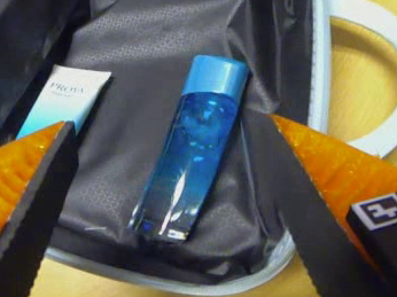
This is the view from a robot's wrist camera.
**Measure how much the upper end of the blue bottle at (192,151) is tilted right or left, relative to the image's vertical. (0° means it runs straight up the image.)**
20 deg right

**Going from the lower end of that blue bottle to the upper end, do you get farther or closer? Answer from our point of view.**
farther

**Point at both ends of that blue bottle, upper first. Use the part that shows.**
(223,57) and (157,241)

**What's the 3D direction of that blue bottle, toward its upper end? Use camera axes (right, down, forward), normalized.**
(0.27, -0.94, 0.19)

